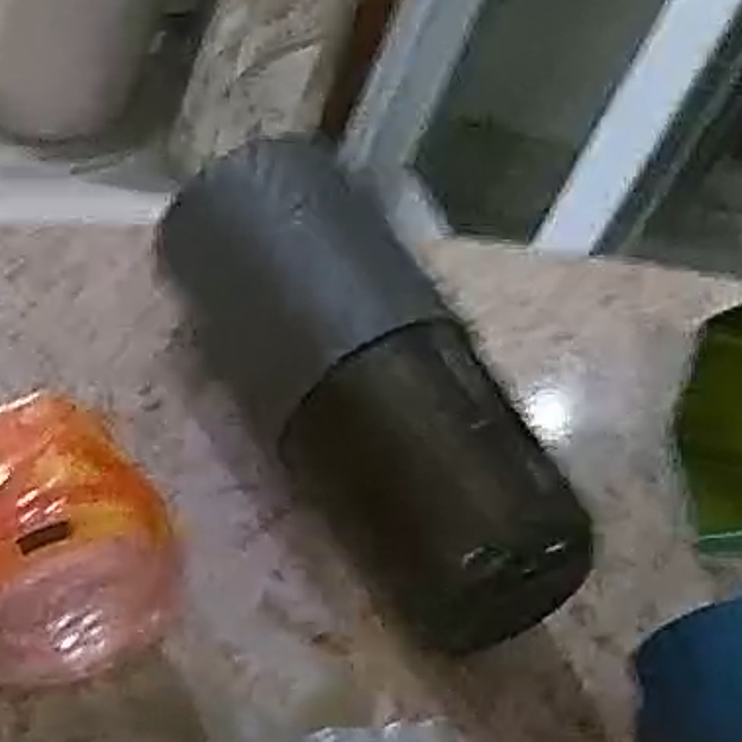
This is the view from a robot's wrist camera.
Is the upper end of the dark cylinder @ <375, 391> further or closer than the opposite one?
Further
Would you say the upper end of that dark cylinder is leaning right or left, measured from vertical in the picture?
Left
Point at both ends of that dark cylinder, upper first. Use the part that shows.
<216, 157> and <525, 633>
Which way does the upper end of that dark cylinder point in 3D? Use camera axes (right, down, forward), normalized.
x=-0.49, y=-0.77, z=0.41
